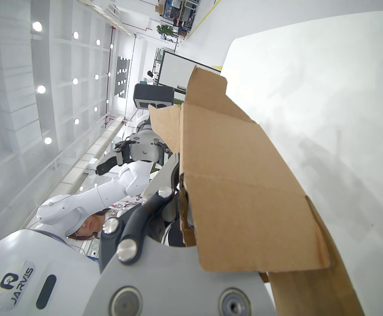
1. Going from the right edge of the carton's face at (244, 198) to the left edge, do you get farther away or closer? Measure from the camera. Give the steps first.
Normal (right, down, forward): (0.30, -0.61, -0.74)
Result: Closer
